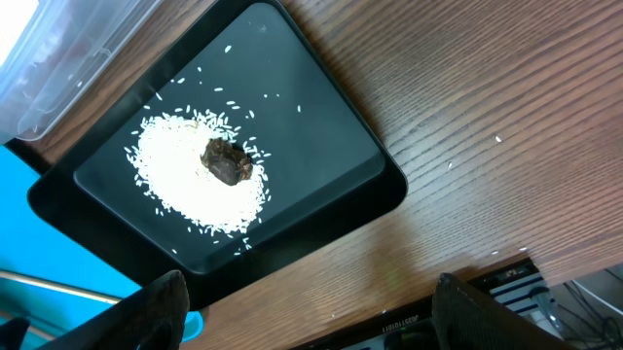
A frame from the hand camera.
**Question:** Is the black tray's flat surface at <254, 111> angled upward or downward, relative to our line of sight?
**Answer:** down

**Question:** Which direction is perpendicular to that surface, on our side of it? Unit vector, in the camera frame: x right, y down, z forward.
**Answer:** [-0.03, 0.52, -0.85]

